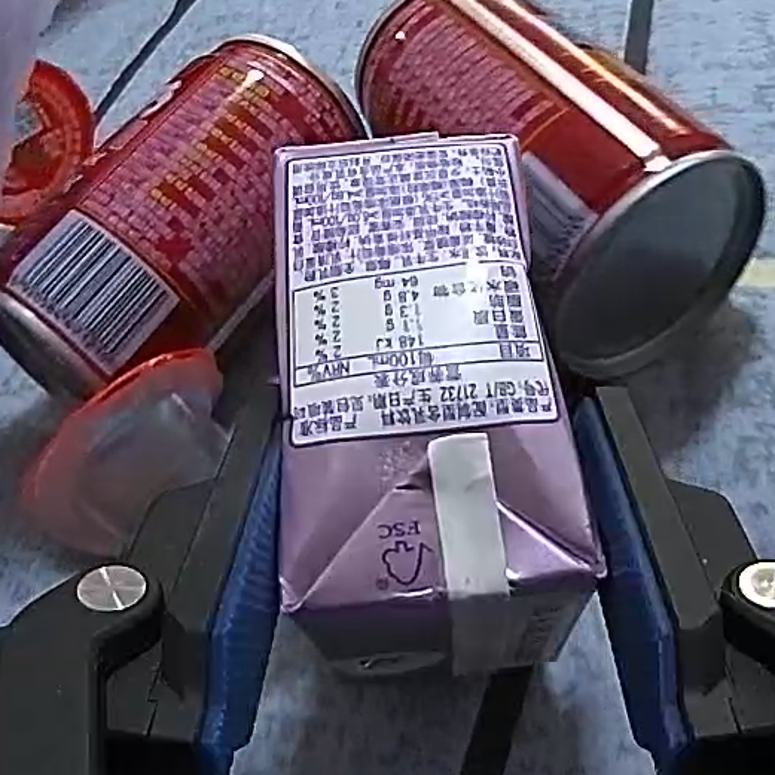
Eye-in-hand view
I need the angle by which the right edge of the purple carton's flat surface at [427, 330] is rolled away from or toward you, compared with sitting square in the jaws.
toward by 4°
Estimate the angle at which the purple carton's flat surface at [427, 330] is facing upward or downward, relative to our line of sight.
up by 32°
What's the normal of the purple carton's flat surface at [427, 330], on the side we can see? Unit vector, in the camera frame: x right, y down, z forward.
[-0.11, -0.48, -0.87]
